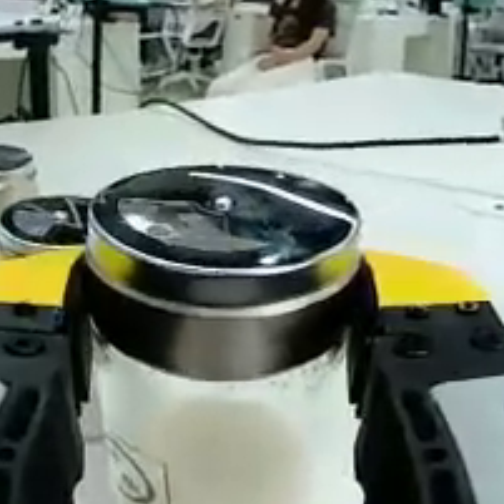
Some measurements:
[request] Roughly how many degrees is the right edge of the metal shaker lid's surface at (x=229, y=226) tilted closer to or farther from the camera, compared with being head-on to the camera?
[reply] 2° farther from the camera
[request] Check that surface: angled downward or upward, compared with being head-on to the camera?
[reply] upward
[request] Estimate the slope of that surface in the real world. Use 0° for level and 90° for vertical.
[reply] 5°
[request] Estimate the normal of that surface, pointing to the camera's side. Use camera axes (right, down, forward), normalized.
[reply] (0.03, -0.84, -0.54)
